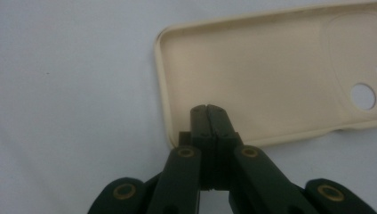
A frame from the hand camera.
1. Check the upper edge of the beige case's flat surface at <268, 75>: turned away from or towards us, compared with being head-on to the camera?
away
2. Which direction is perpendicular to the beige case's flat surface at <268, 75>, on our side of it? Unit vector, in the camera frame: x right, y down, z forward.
x=0.01, y=-0.20, z=-0.98
